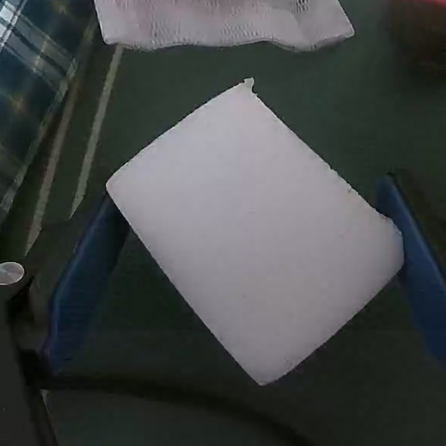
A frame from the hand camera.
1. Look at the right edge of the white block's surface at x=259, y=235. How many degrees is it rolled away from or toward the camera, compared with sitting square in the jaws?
2° toward
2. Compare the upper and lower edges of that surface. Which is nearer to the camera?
Lower
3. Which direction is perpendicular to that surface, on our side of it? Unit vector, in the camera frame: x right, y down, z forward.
[-0.08, -0.26, -0.96]
